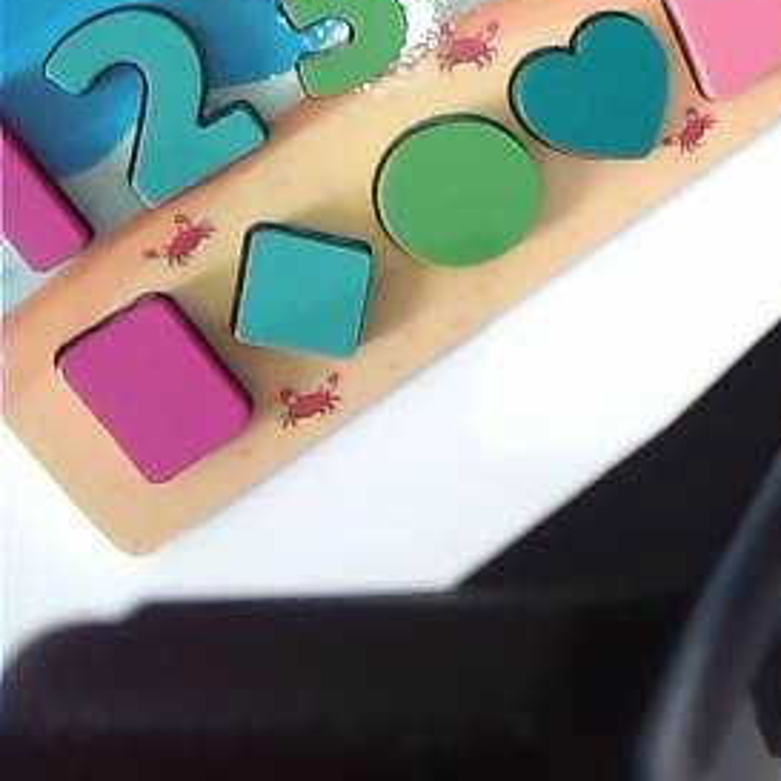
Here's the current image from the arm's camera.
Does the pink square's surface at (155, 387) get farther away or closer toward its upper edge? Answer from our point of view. closer
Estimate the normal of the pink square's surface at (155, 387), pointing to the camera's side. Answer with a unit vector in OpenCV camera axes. (0.05, 0.24, -0.97)
